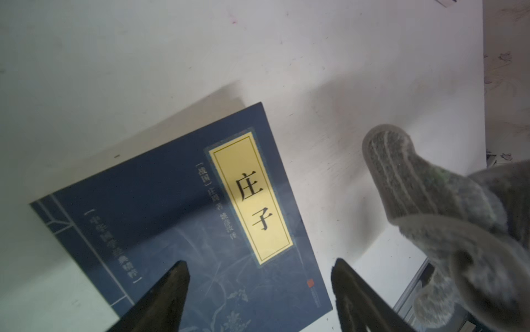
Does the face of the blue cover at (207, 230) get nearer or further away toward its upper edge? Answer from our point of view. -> nearer
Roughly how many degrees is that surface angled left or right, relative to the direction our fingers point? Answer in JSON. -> {"direction": "right", "degrees": 22}
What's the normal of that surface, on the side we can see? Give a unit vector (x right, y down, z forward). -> (0.37, 0.18, -0.91)
